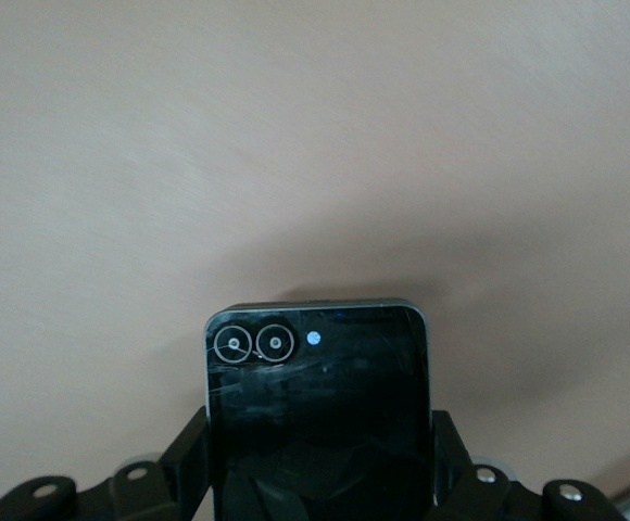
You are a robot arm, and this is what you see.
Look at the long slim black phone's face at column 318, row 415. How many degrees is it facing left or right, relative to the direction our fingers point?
0 degrees

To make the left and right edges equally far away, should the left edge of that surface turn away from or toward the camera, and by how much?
turn it 4 degrees toward the camera

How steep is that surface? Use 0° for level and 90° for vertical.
8 degrees

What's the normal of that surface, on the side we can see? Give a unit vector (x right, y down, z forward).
x=-0.08, y=0.02, z=-1.00

